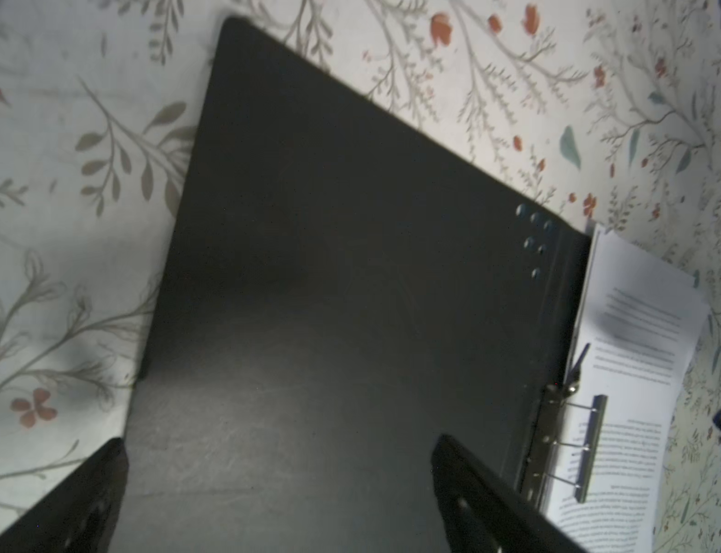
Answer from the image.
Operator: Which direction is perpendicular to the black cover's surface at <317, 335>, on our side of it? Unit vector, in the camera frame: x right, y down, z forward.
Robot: [0.61, 0.10, -0.79]
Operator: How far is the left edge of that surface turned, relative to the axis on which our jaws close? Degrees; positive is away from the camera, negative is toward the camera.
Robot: -22
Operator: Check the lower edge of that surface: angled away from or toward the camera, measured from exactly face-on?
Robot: away
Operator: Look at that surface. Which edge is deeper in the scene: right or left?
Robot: right
